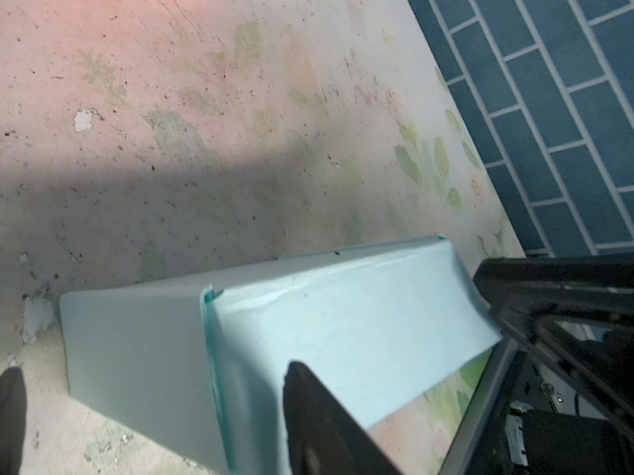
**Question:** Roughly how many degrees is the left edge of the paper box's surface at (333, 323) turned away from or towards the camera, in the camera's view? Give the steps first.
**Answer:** Normal (right, down, forward): (0.78, -0.24, -0.58)
Result: towards by 53°

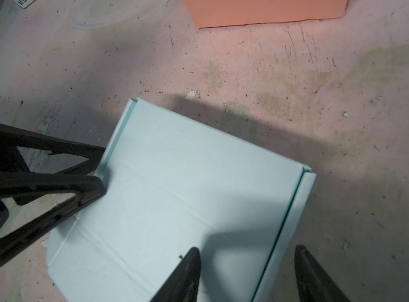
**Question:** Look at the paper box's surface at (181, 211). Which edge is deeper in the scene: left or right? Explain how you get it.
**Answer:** Normal (right, down, forward): (-0.49, -0.26, -0.83)
Result: left

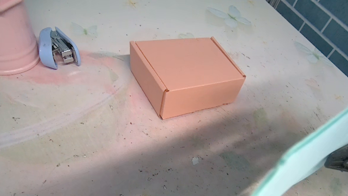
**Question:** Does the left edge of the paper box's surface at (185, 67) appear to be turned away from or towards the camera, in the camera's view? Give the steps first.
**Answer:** Normal (right, down, forward): (0.22, -0.77, -0.60)
Result: towards

